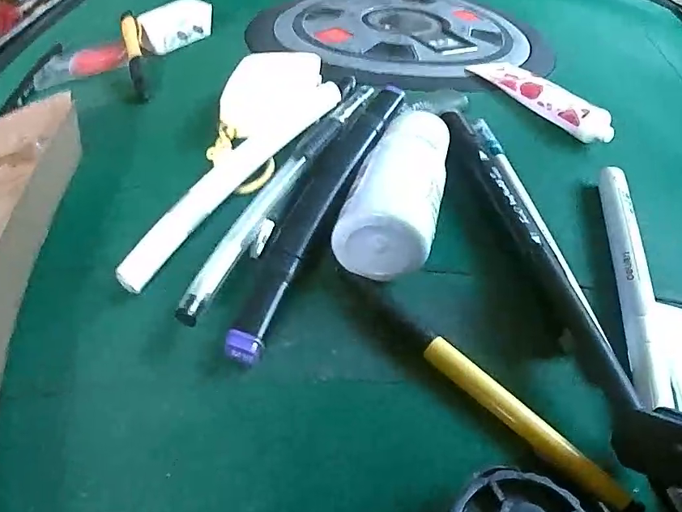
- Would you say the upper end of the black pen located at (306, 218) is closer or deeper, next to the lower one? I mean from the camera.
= Deeper
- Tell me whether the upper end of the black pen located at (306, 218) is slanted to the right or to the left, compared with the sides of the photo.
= Right
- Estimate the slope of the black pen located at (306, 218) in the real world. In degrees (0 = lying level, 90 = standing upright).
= 6°
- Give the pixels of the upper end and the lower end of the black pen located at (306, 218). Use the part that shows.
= (395, 87) and (237, 361)
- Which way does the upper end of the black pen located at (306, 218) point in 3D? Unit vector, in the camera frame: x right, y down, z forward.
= x=0.34, y=-0.75, z=0.57
